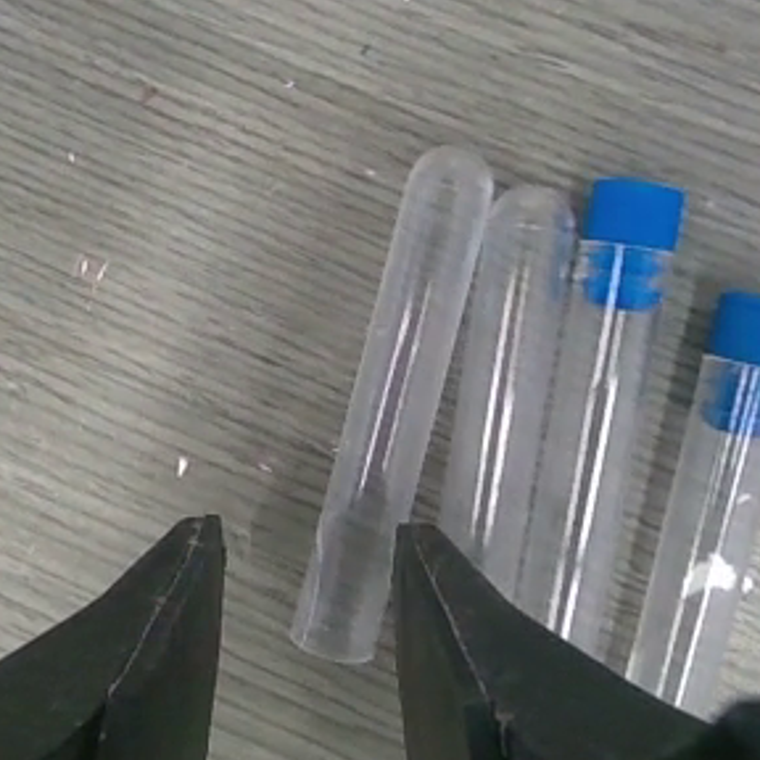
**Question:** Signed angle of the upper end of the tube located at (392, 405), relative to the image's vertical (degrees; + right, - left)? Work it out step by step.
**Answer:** Ends: upper (463, 149); lower (321, 657)
Result: 16

